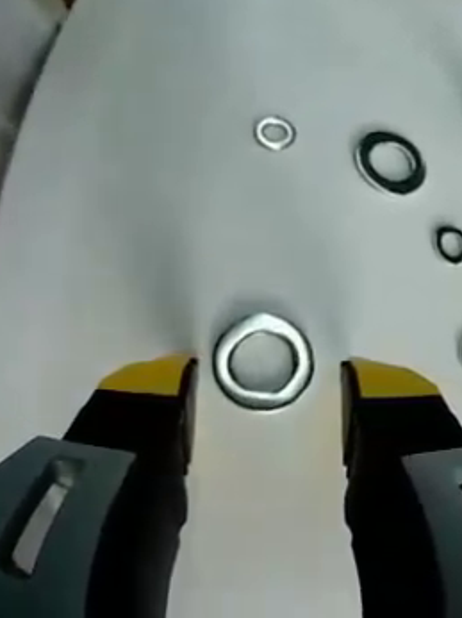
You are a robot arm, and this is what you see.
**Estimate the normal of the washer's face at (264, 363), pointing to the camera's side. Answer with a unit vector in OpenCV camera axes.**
(-0.01, -0.22, -0.98)

